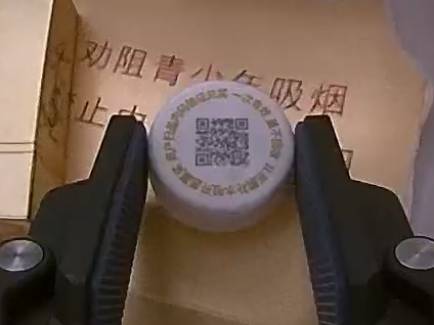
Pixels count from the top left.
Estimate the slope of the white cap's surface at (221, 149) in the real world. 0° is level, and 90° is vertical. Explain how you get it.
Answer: Normal (right, down, forward): x=0.00, y=-0.29, z=-0.96
Up: x=-0.11, y=-0.28, z=-0.95
Result: 7°.
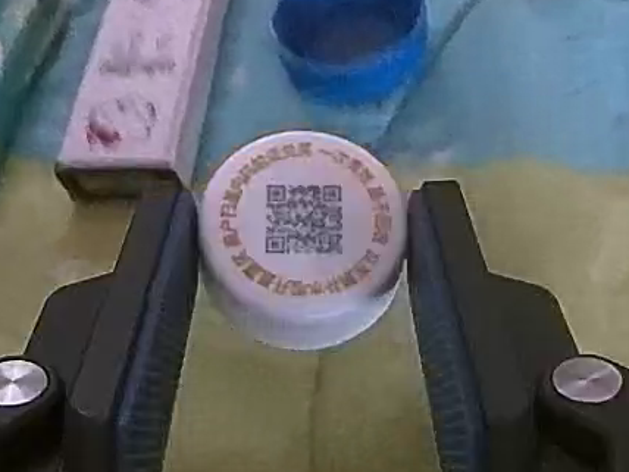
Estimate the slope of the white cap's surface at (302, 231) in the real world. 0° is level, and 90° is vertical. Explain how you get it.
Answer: Normal (right, down, forward): x=0.06, y=-0.40, z=-0.91
Up: x=-0.17, y=-0.48, z=-0.86
Result: 14°.
